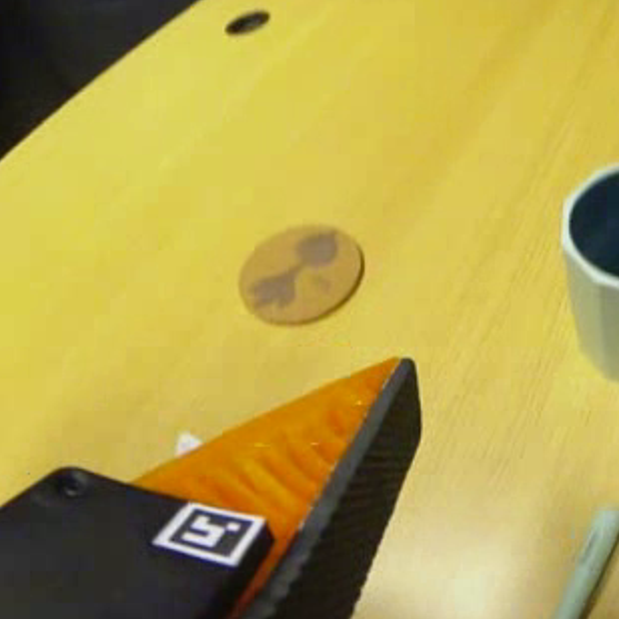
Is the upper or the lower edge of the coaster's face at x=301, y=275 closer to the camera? lower
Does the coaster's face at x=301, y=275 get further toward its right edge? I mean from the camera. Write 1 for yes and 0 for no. 0
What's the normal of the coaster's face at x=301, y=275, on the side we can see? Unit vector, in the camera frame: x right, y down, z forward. (-0.36, -0.52, -0.78)
